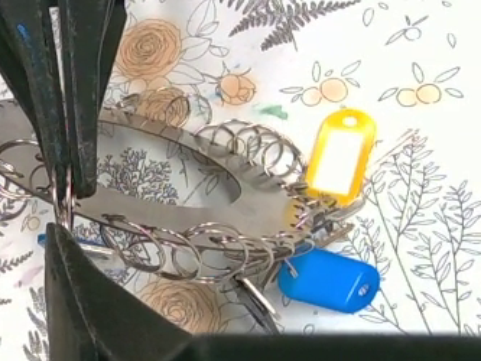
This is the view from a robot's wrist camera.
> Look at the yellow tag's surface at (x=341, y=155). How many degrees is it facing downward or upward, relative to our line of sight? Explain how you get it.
Normal (right, down, forward): (-0.09, -0.37, -0.92)
Result: 24° up.
